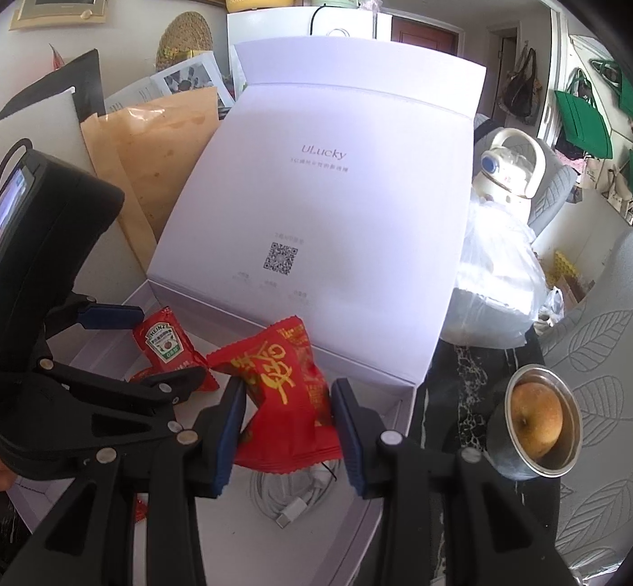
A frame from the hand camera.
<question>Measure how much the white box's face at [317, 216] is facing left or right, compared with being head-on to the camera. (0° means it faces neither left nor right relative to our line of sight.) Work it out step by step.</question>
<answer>Normal (right, down, forward): (-0.16, -0.18, -0.97)
Result: 10 degrees left</answer>
